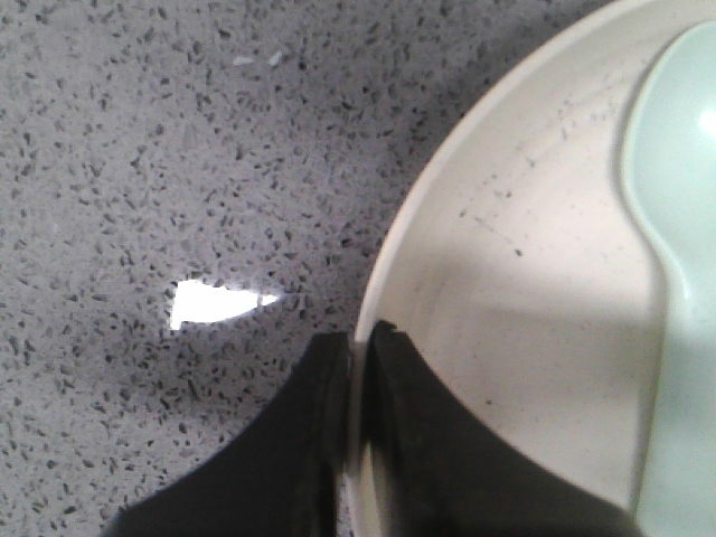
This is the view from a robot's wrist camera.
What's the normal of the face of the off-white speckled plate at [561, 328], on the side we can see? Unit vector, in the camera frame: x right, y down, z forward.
x=0.00, y=0.15, z=-0.99
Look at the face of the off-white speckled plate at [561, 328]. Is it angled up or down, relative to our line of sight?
Down
